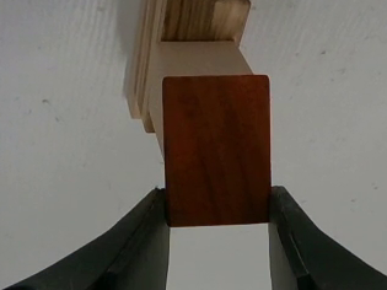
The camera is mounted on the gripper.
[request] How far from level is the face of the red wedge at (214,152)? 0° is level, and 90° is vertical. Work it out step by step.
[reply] Normal (right, down, forward): x=-0.02, y=0.15, z=-0.99
Up: x=0.24, y=0.68, z=-0.69
Result: 39°
